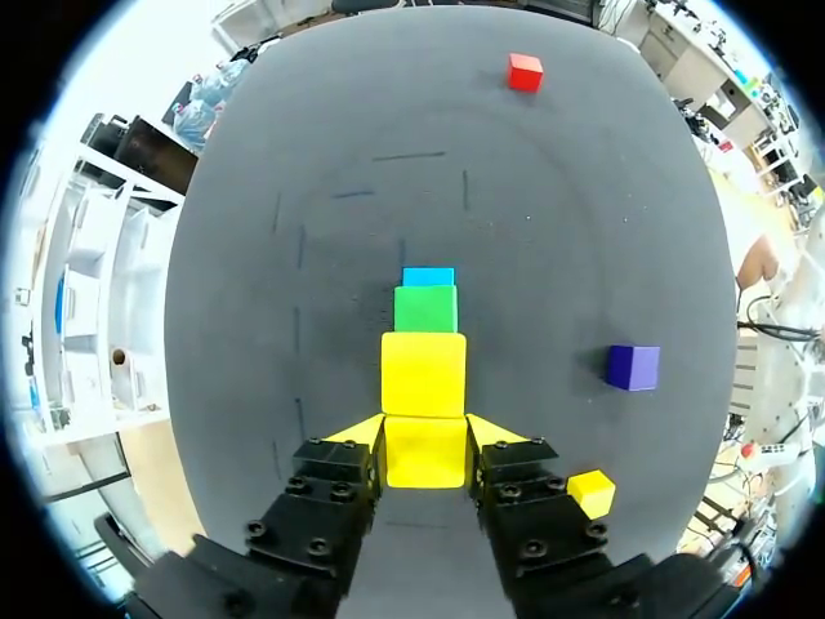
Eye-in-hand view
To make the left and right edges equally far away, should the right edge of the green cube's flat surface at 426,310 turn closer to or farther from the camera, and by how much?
turn it farther from the camera by 5 degrees
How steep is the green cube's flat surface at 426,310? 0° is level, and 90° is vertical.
2 degrees
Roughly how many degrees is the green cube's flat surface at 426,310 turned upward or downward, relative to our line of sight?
upward by 7 degrees
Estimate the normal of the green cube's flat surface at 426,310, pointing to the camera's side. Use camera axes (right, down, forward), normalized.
(-0.13, -0.12, -0.98)
